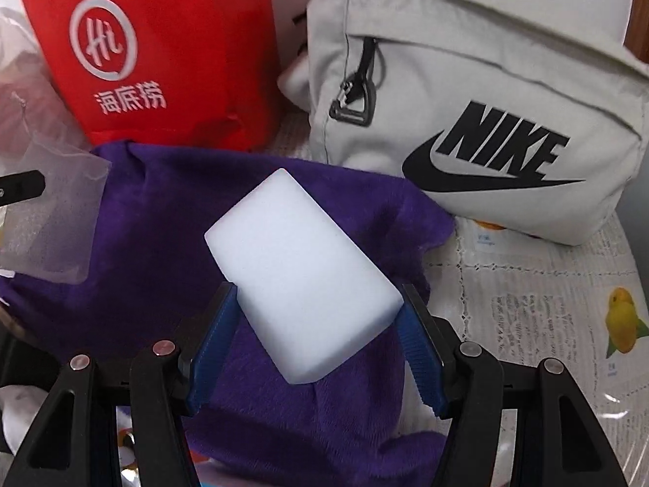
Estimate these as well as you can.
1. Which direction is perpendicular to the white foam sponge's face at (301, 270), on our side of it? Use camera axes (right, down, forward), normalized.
(-0.28, -0.40, -0.87)
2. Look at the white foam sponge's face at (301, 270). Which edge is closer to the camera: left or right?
the right edge
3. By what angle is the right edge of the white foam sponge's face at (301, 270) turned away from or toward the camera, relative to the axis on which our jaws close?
18 deg toward the camera
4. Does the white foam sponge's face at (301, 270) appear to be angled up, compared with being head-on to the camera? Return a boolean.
true
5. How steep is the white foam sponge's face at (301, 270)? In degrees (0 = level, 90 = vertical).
17 deg
